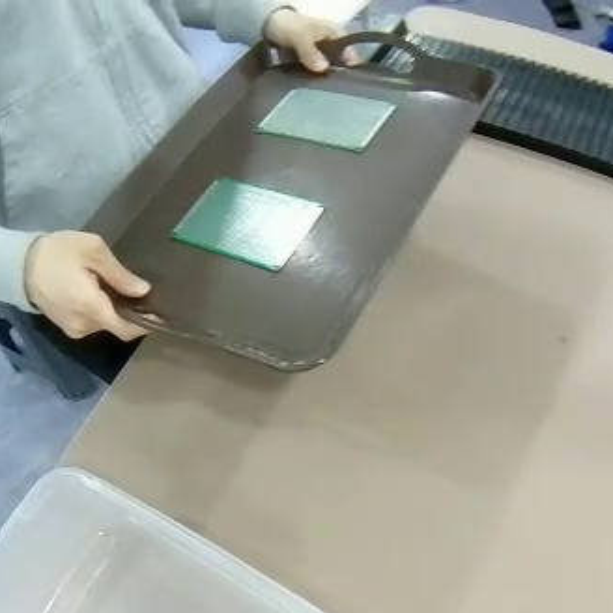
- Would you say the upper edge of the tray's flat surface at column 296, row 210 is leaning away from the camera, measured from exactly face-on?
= Yes.
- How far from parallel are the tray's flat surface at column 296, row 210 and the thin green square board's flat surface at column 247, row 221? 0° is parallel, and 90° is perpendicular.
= 0°.
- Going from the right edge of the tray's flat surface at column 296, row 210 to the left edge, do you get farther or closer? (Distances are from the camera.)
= Farther.
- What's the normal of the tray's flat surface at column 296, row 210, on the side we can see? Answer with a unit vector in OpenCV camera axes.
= [-0.19, -0.60, -0.78]
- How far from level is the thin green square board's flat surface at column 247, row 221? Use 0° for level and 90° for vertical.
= 4°.
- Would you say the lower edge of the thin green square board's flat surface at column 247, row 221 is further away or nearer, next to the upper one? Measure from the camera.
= Nearer.
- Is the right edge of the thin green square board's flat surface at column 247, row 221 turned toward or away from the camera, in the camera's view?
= Toward.
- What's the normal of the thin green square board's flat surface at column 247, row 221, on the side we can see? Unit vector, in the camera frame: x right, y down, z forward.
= [-0.18, -0.60, -0.78]
